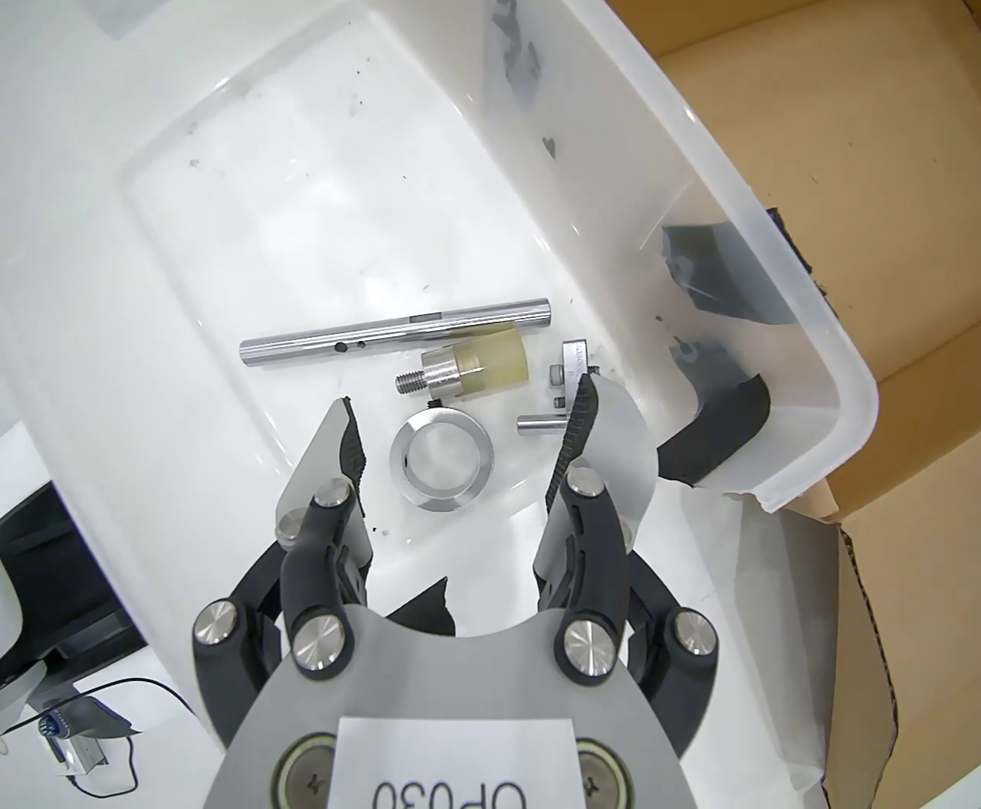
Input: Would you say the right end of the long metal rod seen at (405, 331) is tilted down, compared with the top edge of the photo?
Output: no
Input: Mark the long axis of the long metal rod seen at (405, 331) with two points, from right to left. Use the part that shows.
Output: (550, 310) and (240, 356)
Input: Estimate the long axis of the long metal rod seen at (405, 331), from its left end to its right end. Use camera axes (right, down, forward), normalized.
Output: (0.99, -0.13, -0.03)
